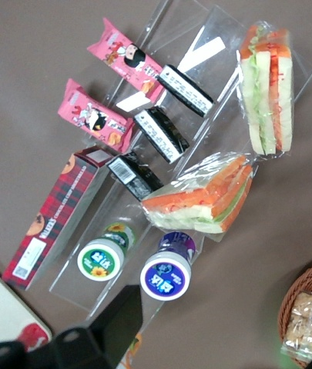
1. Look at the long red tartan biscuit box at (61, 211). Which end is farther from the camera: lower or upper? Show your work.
Ends: lower (15, 286); upper (99, 148)
Axis, upper to lower (right, down, forward): (-0.51, 0.80, 0.31)
Result: Lower
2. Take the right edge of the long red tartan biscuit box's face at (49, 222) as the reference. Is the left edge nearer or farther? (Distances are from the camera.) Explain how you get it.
Normal (right, down, forward): (-0.20, 0.26, -0.94)
Result: Farther
